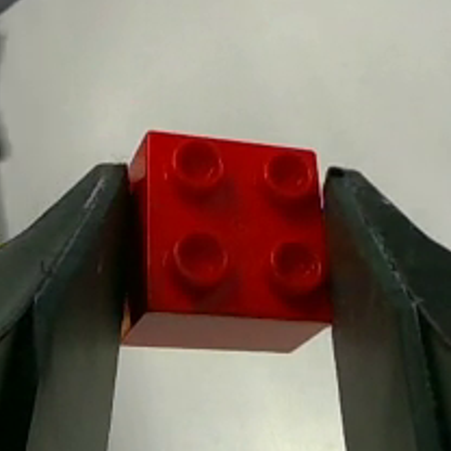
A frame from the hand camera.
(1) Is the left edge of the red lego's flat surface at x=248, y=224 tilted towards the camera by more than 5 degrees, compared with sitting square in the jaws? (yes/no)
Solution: Yes.
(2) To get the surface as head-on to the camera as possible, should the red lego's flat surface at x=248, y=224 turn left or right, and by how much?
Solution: Turn it 18 degrees left.
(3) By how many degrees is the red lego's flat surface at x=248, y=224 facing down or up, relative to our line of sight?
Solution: 24 degrees up.
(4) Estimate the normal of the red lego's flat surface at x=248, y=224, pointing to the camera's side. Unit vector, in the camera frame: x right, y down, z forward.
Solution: x=0.27, y=-0.38, z=-0.88
